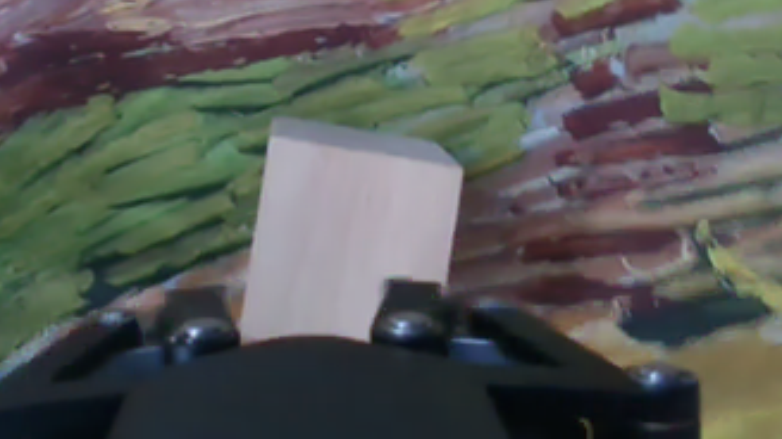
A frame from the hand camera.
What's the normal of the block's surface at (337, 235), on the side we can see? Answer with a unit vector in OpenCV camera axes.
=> (0.06, 0.27, -0.96)
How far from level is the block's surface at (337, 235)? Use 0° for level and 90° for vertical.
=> 5 degrees
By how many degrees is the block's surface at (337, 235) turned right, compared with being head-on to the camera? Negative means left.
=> 1
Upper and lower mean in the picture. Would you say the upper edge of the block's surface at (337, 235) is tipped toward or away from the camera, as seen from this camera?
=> toward
